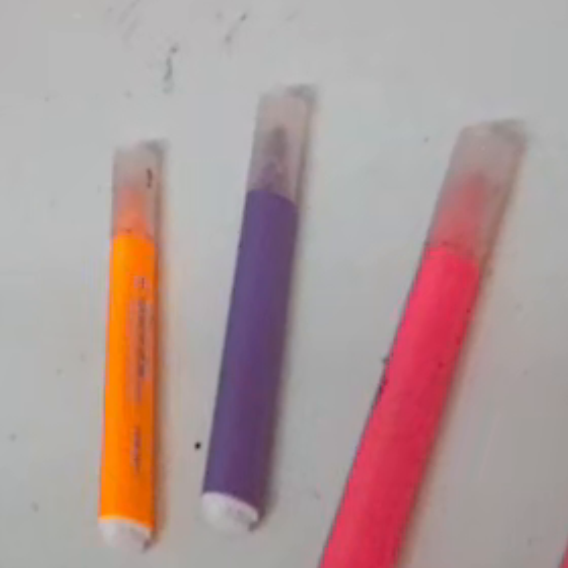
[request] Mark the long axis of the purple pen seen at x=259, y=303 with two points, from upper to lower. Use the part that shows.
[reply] x=288, y=86 and x=229, y=530
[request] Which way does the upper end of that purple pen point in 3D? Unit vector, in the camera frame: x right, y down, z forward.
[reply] [0.13, -0.87, 0.48]
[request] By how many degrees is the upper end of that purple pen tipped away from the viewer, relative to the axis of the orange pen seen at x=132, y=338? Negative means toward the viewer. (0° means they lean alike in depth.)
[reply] -6
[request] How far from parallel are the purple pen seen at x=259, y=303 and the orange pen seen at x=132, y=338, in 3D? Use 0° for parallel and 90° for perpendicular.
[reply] 11 degrees
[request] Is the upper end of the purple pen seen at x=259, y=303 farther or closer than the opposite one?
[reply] farther
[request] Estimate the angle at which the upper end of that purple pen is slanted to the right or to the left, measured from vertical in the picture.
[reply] 7 degrees right
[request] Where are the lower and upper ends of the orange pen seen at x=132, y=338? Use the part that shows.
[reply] x=128, y=547 and x=136, y=141
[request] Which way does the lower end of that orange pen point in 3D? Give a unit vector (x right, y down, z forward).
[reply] [0.03, 0.82, -0.57]
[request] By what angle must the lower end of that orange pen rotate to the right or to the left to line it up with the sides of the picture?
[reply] turn it 1 degree right
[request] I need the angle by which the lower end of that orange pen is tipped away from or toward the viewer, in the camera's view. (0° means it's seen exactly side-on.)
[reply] 33 degrees toward
